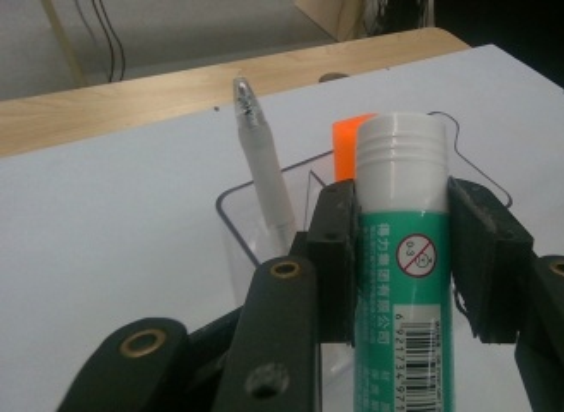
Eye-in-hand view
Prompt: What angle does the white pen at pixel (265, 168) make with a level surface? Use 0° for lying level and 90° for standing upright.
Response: 62 degrees

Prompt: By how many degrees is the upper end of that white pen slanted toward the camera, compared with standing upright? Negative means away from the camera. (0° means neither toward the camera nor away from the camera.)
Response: -24

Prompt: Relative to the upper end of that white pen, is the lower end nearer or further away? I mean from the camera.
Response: further away

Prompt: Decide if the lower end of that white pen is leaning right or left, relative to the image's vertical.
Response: right

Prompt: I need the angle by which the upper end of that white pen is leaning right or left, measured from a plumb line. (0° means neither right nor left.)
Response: left by 17 degrees

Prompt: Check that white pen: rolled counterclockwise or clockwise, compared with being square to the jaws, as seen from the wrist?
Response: counterclockwise

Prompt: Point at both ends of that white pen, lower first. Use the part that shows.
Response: (293, 251) and (236, 78)

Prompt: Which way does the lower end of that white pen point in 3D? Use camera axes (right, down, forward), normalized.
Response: (0.27, 0.87, 0.42)

